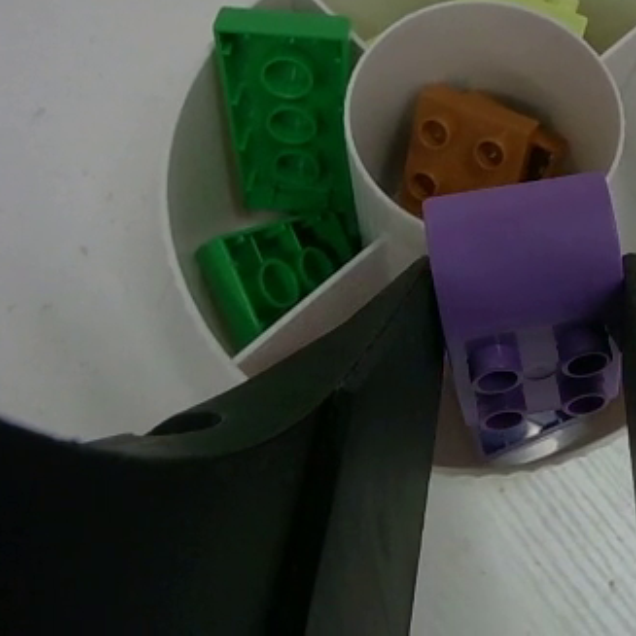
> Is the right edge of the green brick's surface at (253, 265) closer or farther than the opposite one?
Farther
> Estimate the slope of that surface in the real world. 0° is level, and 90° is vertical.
53 degrees
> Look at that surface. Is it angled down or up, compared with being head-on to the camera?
Up
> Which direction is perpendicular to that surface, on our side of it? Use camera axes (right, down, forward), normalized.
(0.71, -0.37, -0.60)
